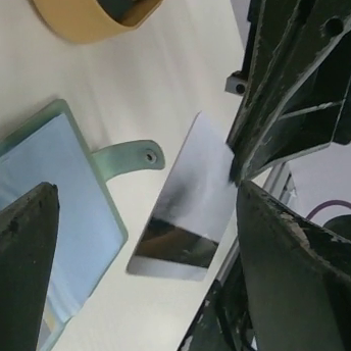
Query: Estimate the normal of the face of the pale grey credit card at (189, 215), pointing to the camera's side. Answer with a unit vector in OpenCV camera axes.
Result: (0.79, 0.30, -0.53)
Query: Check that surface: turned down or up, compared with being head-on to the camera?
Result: Down
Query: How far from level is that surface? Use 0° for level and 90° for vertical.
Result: 26 deg
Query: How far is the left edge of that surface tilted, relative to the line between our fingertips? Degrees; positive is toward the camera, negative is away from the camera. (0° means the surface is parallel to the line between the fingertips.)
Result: 50
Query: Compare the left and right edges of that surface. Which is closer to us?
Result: The left edge
